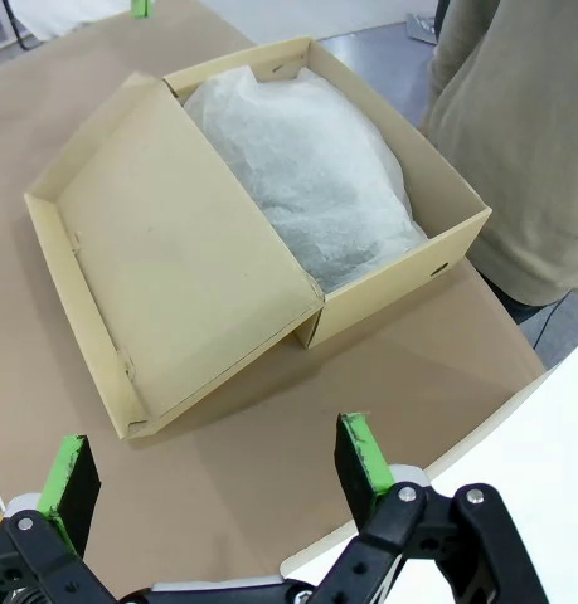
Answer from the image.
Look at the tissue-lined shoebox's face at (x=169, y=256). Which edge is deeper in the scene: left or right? Left
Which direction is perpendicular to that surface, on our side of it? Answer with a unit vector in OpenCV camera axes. (-0.45, -0.05, -0.89)
